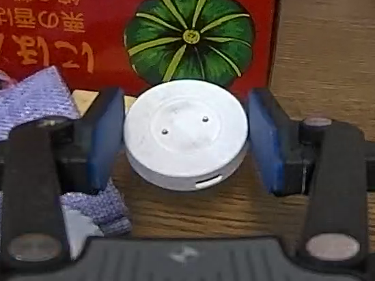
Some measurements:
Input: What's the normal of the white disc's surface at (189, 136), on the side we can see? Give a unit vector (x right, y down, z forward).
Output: (-0.02, -0.50, -0.87)
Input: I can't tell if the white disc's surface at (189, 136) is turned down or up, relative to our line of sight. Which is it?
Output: Up.
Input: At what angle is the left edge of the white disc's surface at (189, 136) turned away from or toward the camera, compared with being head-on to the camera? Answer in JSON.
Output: {"direction": "away", "degrees": 1}
